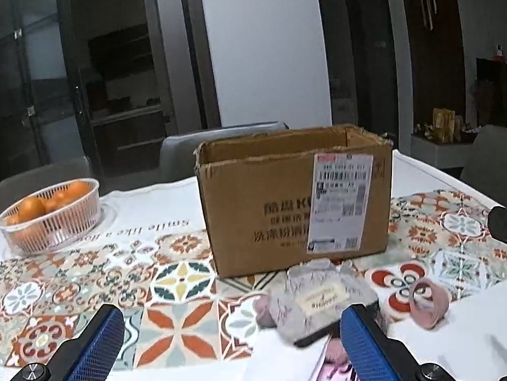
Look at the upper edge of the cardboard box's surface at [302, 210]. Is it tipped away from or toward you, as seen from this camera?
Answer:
toward me
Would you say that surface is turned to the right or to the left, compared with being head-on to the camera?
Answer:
to the right
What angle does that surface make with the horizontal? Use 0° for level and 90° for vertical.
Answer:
89°
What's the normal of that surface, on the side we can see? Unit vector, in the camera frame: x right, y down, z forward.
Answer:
x=0.10, y=0.35, z=-0.93
